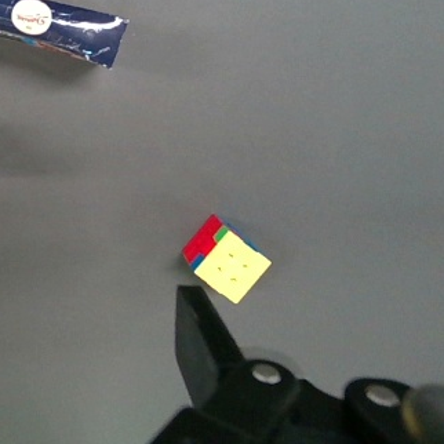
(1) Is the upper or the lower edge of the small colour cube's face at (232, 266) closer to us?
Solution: The upper edge
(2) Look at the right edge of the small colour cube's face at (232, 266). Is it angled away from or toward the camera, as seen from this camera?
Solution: Away from the camera
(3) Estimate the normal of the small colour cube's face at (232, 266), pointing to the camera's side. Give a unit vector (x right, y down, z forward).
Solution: x=0.27, y=0.31, z=-0.91
